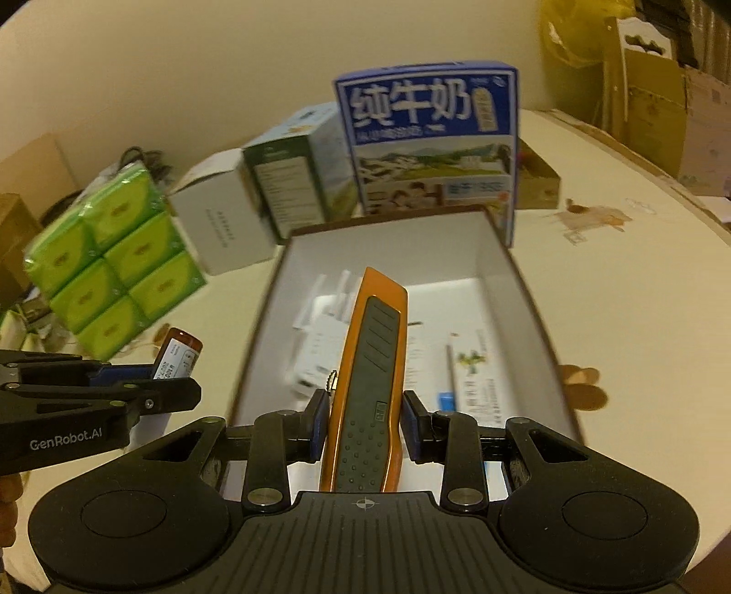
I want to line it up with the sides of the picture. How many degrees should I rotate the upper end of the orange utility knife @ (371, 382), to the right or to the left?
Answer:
Turn it 7° to the left.
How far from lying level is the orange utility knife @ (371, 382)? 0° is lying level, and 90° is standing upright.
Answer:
1°.
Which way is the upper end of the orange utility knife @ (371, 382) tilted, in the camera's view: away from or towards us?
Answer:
Away from us.
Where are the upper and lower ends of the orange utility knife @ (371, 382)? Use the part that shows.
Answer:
(384, 269) and (356, 495)
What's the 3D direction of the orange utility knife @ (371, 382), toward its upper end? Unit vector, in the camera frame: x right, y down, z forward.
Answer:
[0.11, -0.69, 0.71]
